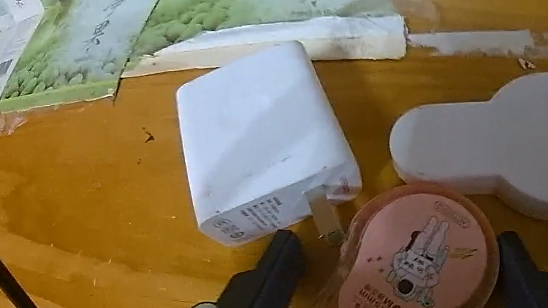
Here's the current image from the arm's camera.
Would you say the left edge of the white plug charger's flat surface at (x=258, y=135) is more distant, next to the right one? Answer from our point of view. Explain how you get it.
Normal (right, down, forward): (-0.31, -0.44, -0.85)
Result: yes
